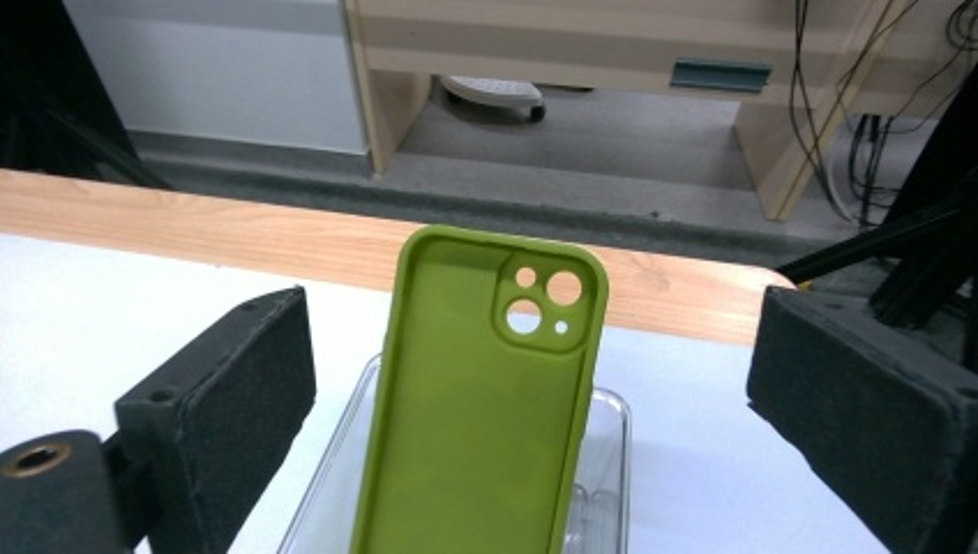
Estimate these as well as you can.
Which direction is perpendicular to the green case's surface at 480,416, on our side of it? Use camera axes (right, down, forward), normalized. [-0.06, -0.11, -0.99]
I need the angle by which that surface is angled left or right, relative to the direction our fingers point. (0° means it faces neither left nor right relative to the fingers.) Left by 5°
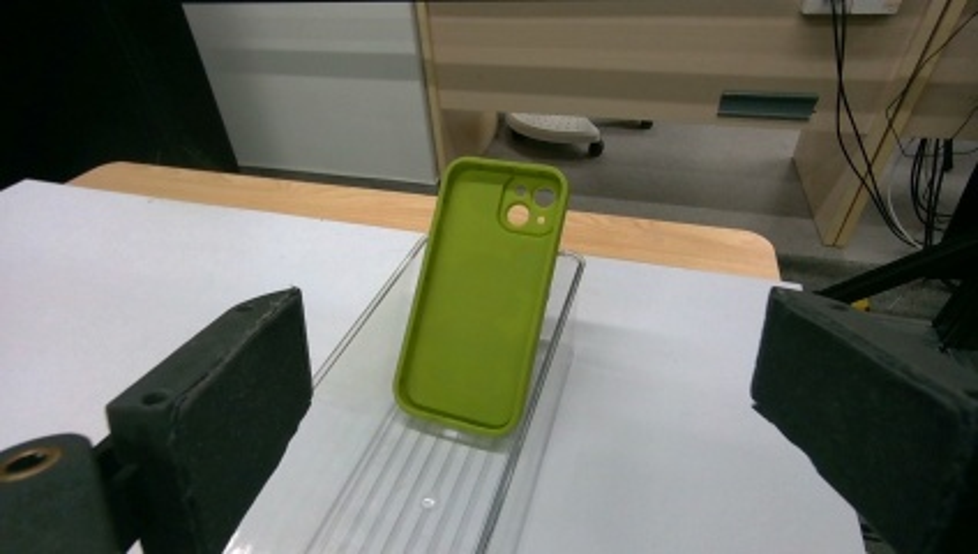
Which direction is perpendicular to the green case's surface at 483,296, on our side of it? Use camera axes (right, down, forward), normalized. [-0.20, -0.20, -0.96]
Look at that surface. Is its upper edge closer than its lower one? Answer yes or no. No
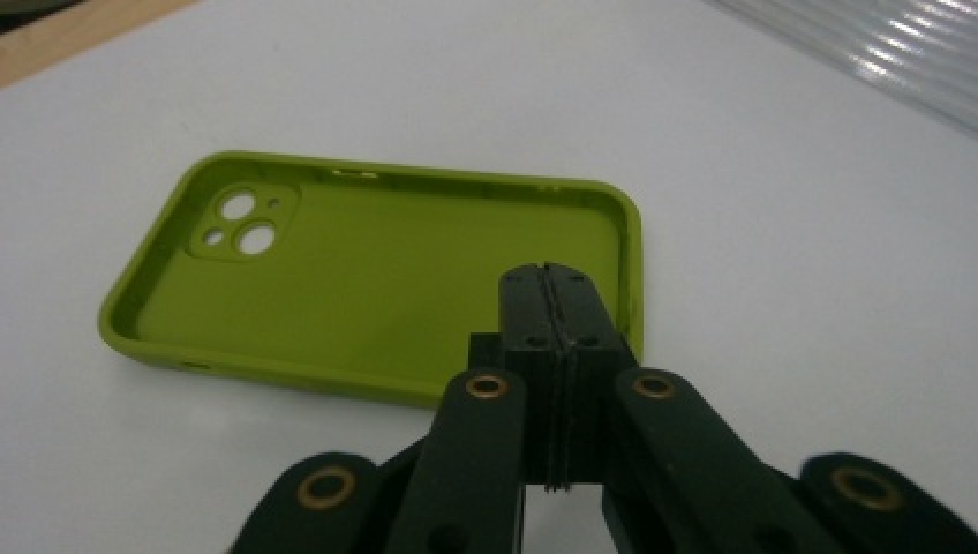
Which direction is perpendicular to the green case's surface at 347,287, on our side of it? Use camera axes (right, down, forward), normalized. [-0.05, -0.49, -0.87]
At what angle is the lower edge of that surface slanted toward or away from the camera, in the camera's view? Toward by 30°
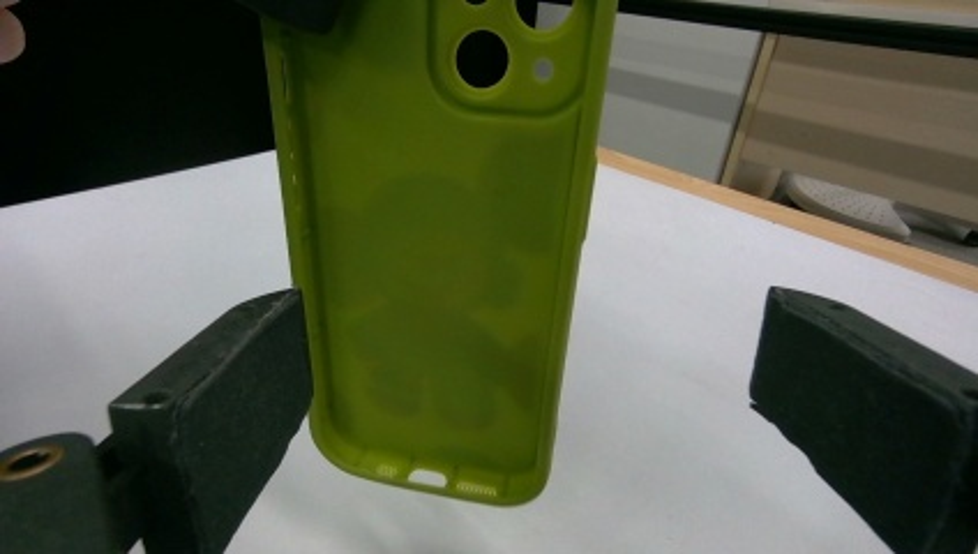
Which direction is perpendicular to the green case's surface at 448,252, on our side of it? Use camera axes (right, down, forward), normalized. [-0.18, 0.38, -0.91]
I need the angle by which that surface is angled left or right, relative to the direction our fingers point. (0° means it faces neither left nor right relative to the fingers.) Left by 11°
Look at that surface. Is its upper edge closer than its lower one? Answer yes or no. Yes
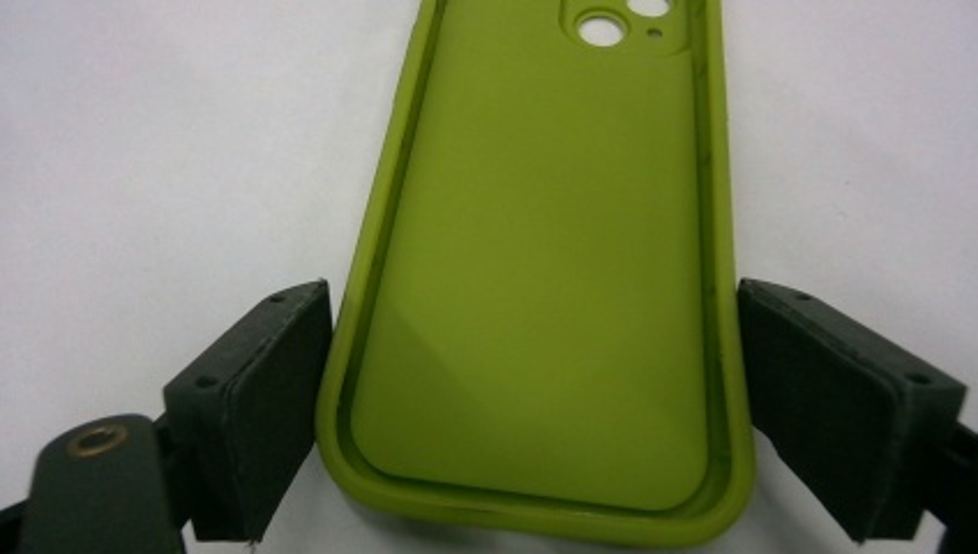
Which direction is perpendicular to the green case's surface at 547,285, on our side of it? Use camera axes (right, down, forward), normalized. [-0.04, -0.38, -0.92]
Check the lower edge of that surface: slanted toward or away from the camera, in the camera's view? Toward
